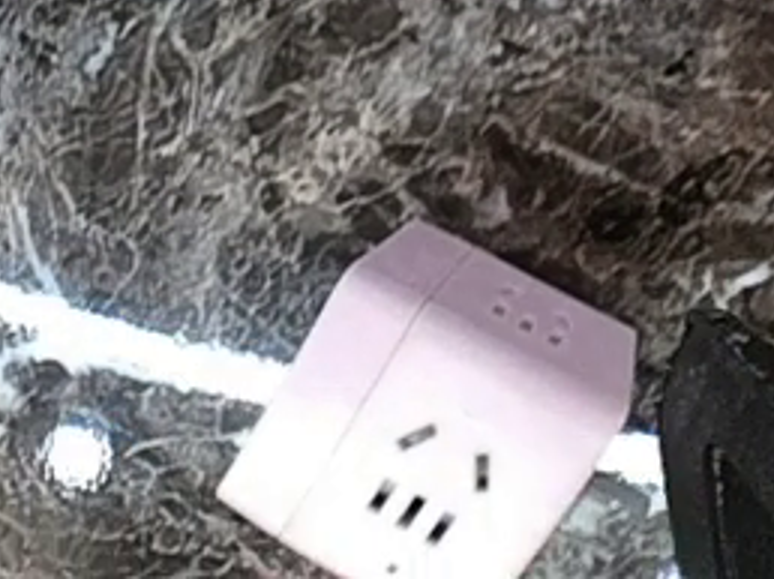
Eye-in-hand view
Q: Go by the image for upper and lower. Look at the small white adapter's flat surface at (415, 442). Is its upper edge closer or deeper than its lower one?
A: closer
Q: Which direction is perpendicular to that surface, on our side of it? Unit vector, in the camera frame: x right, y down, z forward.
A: x=-0.24, y=0.20, z=-0.95
